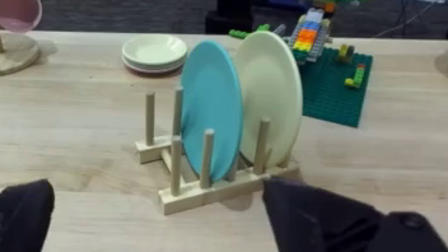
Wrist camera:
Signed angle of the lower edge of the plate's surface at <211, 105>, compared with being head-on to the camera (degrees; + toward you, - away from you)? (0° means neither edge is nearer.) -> -4
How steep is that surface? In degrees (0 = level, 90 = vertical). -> 81 degrees
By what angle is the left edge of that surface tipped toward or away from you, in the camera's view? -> 64 degrees away
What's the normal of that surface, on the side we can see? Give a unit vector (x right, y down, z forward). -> [-0.89, 0.05, -0.45]
